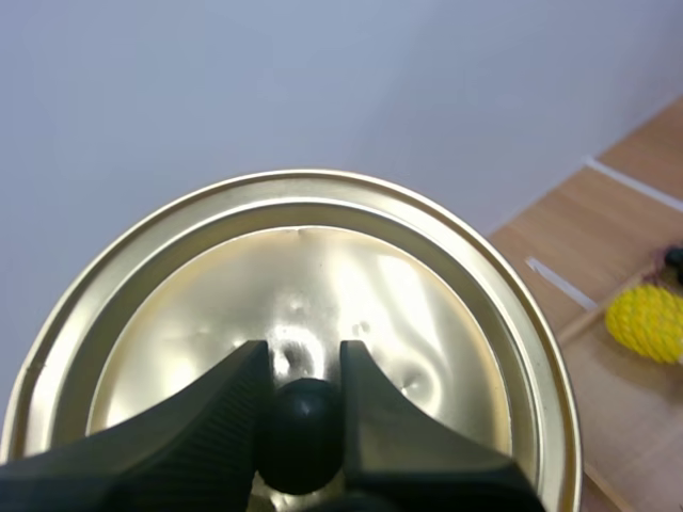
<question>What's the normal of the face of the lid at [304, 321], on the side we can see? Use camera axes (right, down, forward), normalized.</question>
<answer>[0.00, -0.25, -0.97]</answer>
